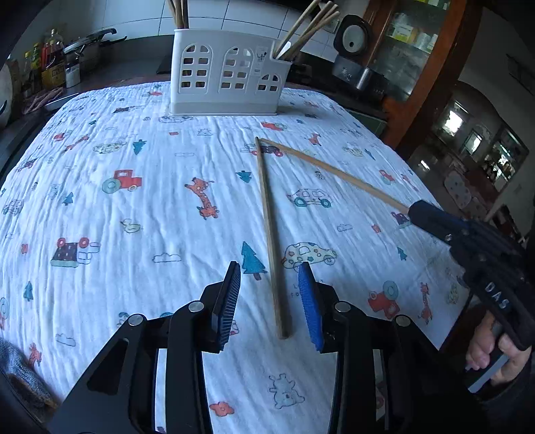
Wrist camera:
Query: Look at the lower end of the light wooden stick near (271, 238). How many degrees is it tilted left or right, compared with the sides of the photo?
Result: right by 7 degrees
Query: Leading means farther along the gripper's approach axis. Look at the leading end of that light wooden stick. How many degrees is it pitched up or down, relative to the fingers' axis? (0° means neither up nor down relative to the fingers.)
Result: up by 38 degrees
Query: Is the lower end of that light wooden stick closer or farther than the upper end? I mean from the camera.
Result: closer
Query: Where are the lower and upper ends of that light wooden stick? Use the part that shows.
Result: (284, 338) and (258, 136)
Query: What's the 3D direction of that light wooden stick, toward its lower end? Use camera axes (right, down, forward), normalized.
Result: [0.10, 0.80, -0.59]
